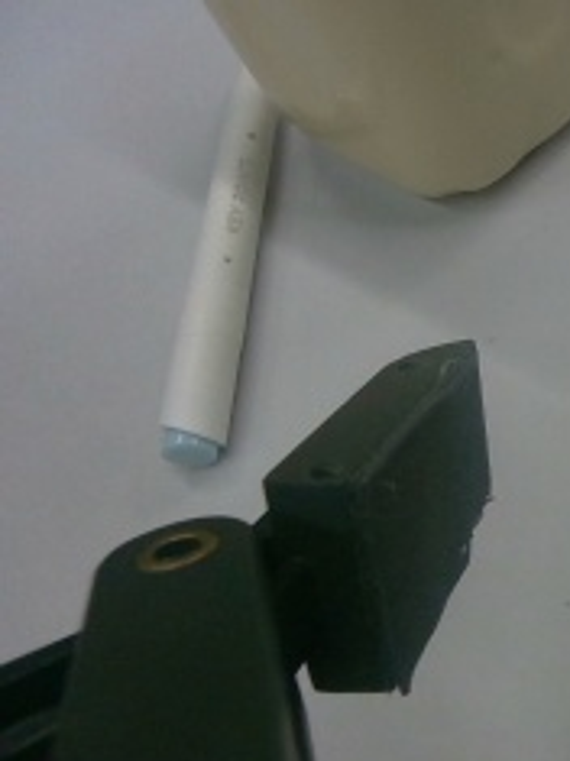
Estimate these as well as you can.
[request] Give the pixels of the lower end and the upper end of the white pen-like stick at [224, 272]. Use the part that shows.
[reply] [191, 465] and [257, 76]
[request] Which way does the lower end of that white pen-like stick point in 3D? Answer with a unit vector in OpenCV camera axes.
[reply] [-0.07, 0.83, -0.55]
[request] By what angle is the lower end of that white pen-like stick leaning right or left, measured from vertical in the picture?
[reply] left by 10°
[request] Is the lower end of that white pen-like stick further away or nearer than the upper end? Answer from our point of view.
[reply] nearer
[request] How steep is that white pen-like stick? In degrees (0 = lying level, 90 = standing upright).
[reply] 1°
